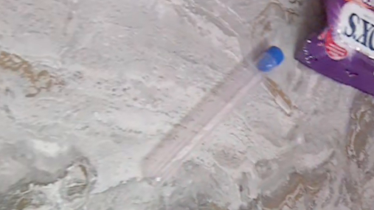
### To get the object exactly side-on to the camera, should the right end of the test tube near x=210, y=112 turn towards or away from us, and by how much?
turn it towards us by 37°

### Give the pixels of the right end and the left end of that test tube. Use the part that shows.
x=277, y=46 and x=145, y=177

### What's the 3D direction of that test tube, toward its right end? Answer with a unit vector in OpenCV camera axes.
(0.62, -0.55, 0.57)

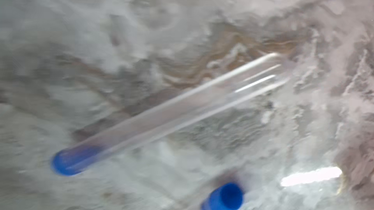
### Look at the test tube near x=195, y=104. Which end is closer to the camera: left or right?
right

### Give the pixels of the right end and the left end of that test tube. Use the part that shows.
x=291, y=61 and x=52, y=168

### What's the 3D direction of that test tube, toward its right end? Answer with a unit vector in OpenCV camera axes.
(0.56, -0.29, -0.78)

